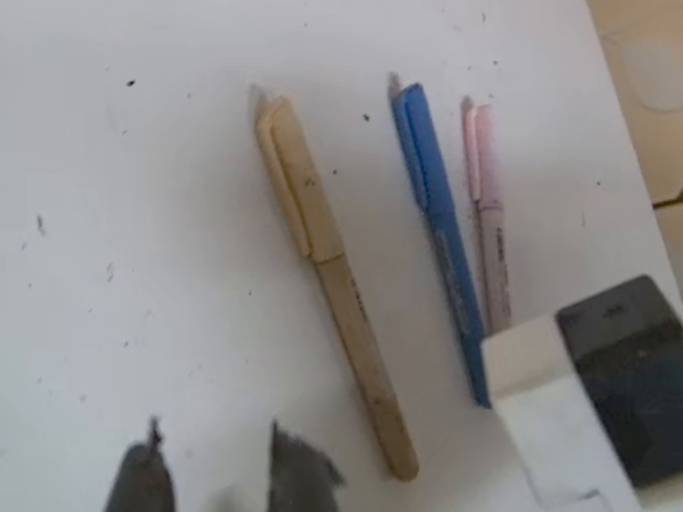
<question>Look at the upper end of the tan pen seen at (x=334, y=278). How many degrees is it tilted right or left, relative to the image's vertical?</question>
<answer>21° left</answer>
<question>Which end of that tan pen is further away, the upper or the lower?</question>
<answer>The lower end</answer>
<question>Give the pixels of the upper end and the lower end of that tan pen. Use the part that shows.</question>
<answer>(x=266, y=101) and (x=411, y=480)</answer>
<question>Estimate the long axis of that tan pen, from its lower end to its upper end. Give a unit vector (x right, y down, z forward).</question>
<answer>x=-0.36, y=-0.90, z=-0.25</answer>
